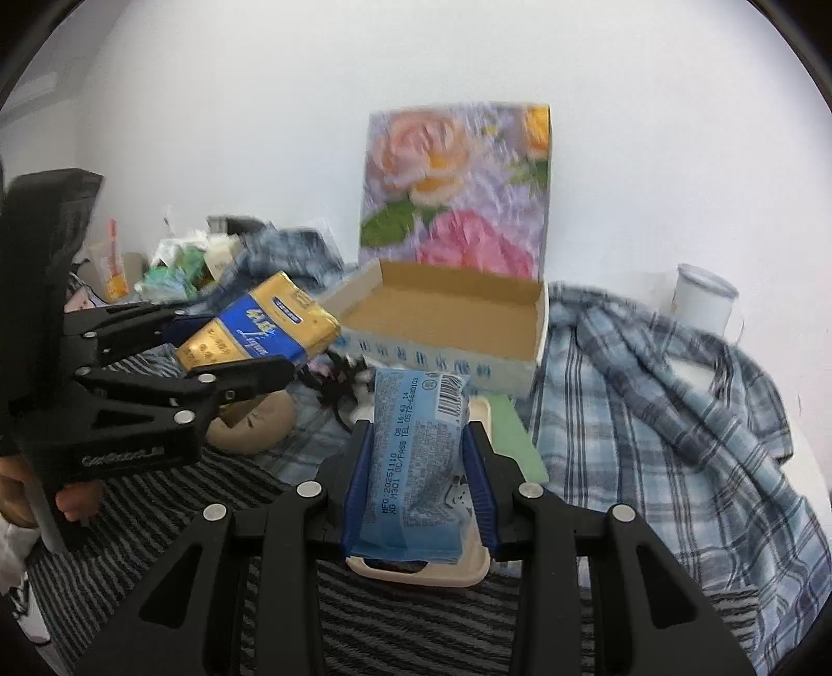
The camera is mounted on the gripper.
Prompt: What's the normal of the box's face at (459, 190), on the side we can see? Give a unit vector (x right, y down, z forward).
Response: (-0.42, 0.23, -0.88)

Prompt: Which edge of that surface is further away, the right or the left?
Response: left

